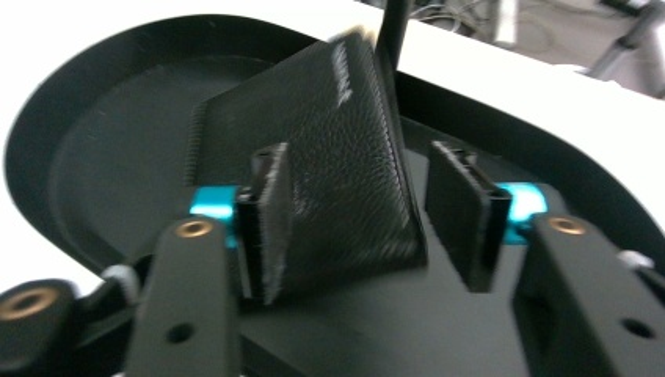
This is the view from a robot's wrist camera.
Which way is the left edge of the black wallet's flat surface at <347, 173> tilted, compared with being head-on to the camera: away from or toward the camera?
Away.
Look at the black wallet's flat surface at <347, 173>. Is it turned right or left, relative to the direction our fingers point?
Left.
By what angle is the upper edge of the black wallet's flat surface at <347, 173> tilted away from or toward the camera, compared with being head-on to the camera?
Away by 24°.
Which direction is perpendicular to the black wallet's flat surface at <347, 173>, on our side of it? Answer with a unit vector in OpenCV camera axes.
x=-0.35, y=-0.35, z=-0.87
